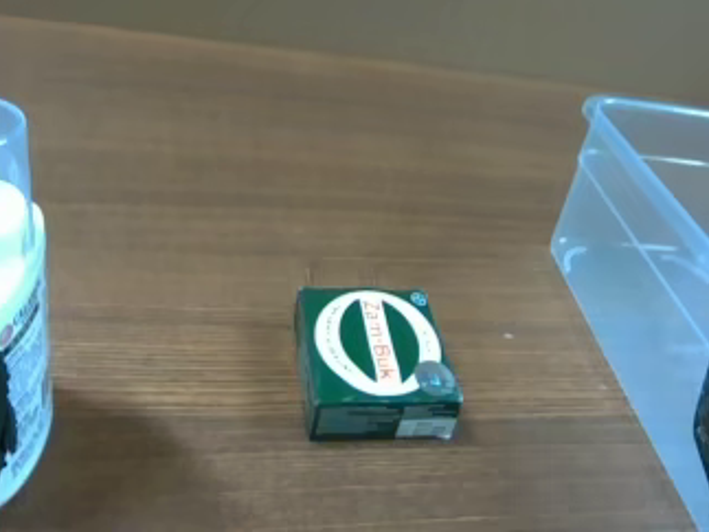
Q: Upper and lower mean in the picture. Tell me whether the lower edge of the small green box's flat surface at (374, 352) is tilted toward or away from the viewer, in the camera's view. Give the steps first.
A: Normal (right, down, forward): (0.17, -0.70, -0.69)
Result: Toward
